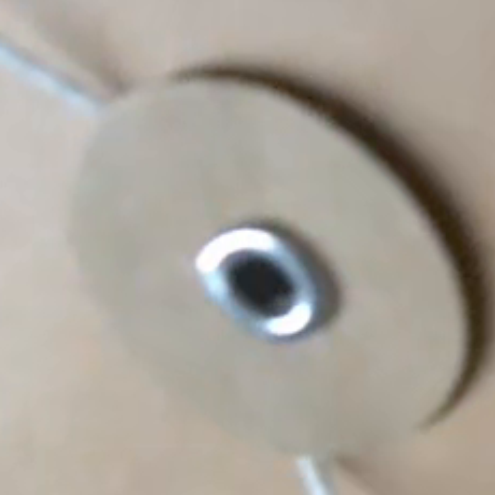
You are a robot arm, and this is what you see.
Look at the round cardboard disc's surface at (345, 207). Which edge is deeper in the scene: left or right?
The left edge

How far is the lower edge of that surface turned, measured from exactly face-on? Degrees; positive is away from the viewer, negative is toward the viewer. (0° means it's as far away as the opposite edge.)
35

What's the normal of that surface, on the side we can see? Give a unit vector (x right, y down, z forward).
x=-0.47, y=0.54, z=-0.70

